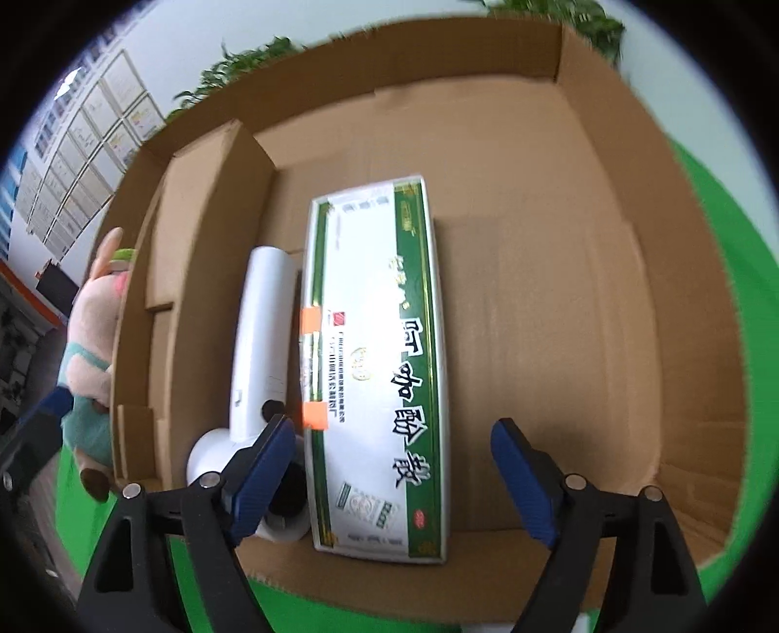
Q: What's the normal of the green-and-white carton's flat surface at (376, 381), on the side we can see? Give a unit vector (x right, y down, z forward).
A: [-0.26, -0.28, -0.93]
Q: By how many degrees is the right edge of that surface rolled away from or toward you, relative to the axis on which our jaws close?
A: 15 degrees toward
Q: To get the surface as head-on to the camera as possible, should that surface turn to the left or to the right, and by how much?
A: turn it 17 degrees right
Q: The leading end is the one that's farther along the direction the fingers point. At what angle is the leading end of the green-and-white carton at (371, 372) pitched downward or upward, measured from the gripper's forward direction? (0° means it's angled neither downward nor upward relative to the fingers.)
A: 62 degrees up
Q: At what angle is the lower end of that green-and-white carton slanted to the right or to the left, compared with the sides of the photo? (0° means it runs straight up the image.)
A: 1 degree right
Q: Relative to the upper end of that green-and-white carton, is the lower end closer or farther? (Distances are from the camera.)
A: closer
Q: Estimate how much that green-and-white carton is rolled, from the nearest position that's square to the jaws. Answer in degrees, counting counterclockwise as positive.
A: 1
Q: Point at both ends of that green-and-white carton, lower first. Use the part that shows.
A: (376, 567) and (372, 175)
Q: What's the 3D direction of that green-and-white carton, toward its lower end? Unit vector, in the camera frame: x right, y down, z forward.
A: [0.02, 0.96, -0.29]
